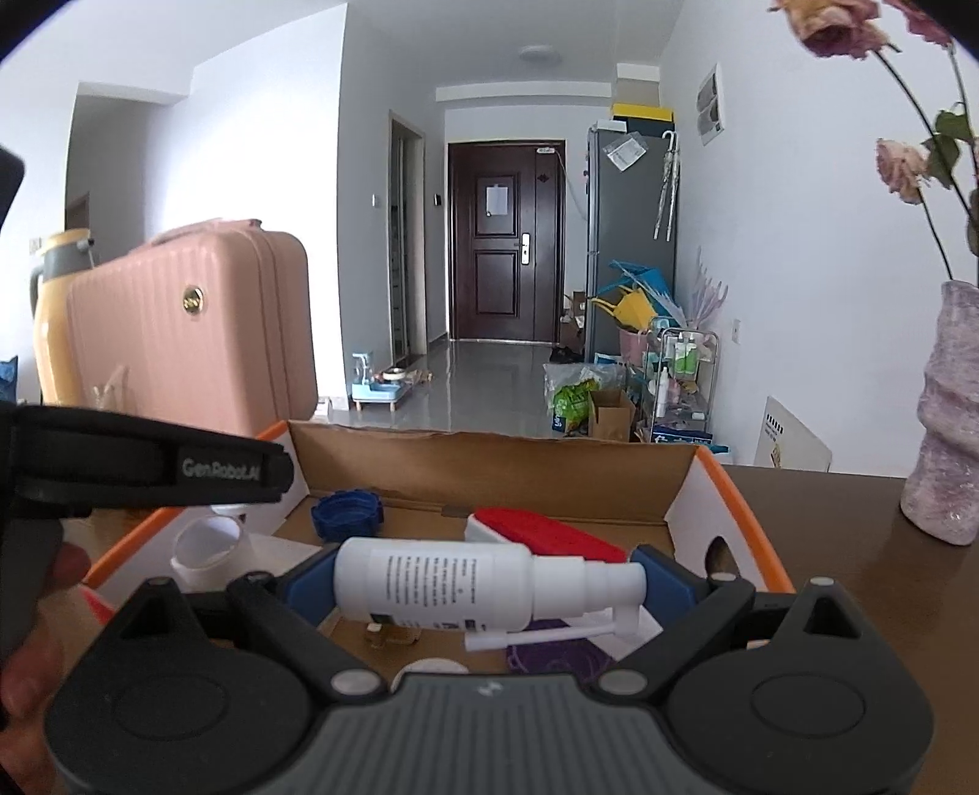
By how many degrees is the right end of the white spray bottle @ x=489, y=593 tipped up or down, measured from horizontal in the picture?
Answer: down by 6°
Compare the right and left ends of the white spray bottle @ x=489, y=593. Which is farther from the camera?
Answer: the right end
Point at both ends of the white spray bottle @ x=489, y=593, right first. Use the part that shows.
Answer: x=644, y=604 and x=334, y=570
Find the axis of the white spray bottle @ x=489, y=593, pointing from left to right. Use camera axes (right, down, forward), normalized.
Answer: (0.98, 0.17, 0.10)
